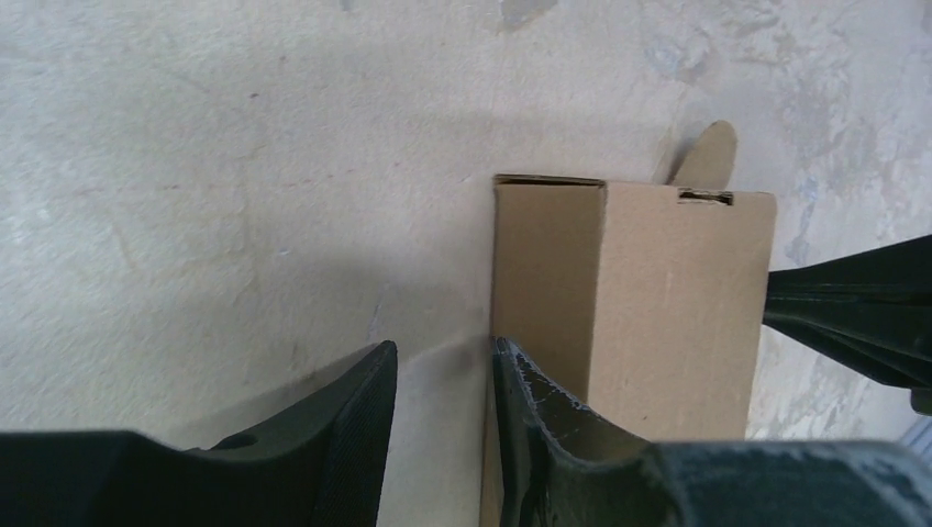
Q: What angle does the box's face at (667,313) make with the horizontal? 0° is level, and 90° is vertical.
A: 1°
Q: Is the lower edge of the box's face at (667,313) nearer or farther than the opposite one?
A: farther
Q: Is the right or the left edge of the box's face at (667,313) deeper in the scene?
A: the right edge
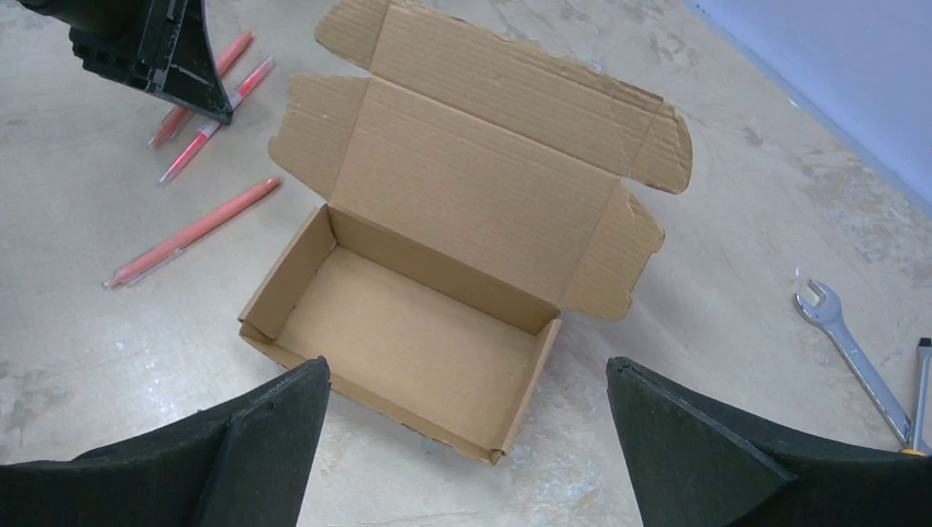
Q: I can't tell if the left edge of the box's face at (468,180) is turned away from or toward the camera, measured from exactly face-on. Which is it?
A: away from the camera
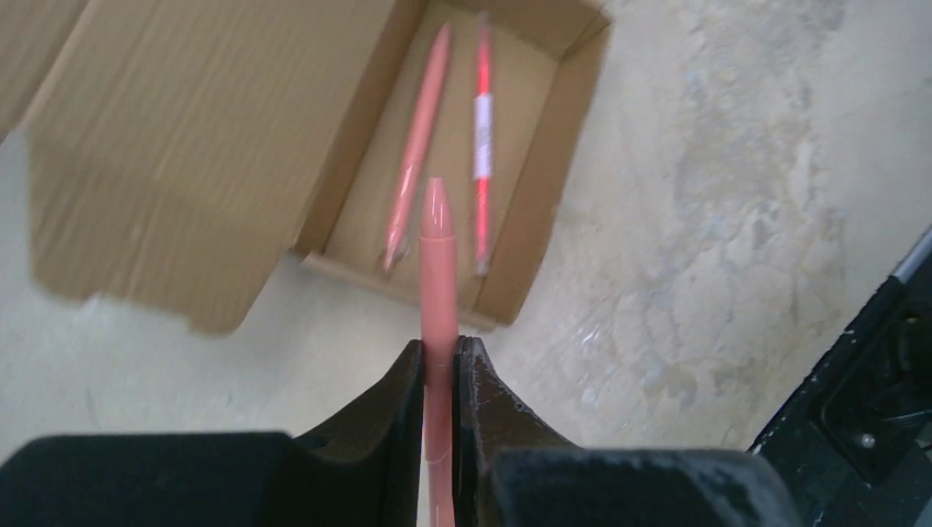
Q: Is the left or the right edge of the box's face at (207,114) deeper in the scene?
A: the right edge
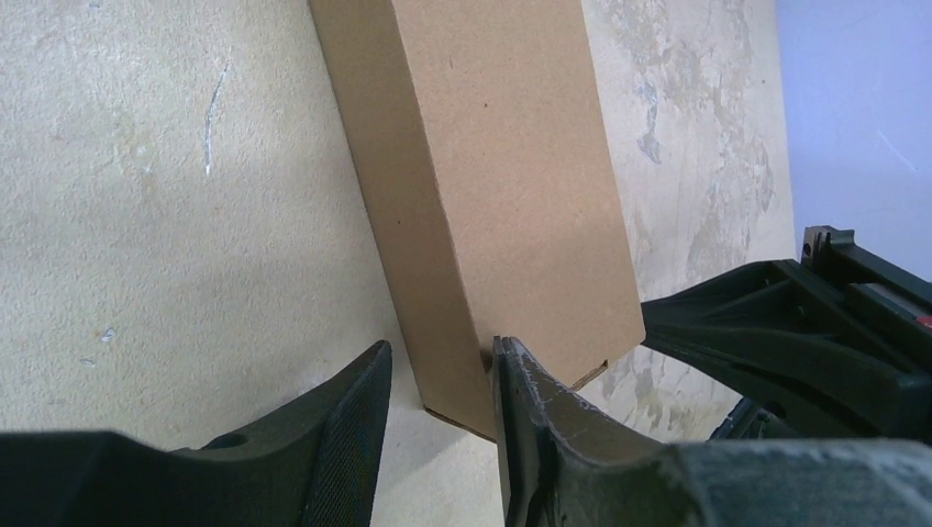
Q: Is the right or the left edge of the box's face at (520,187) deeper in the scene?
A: the right edge
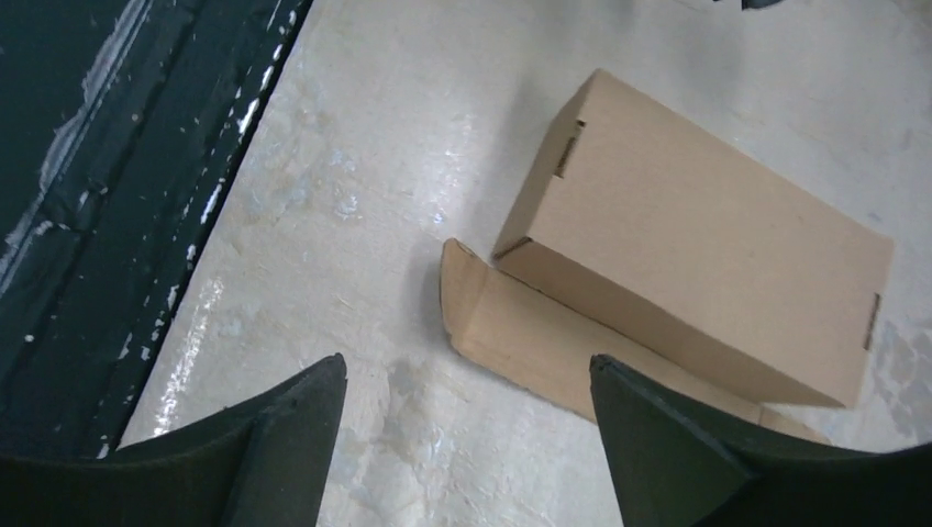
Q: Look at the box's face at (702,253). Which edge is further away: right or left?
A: the right edge
